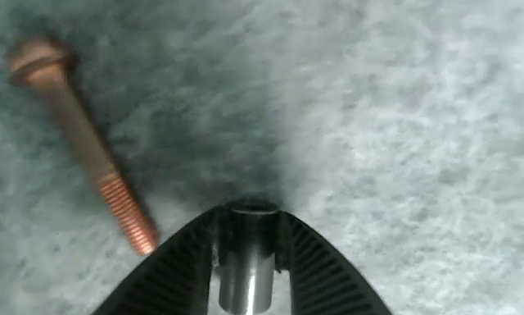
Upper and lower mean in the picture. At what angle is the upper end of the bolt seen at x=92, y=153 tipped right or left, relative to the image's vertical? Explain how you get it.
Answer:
Ends: upper x=26, y=40; lower x=150, y=252
Result: 30° left
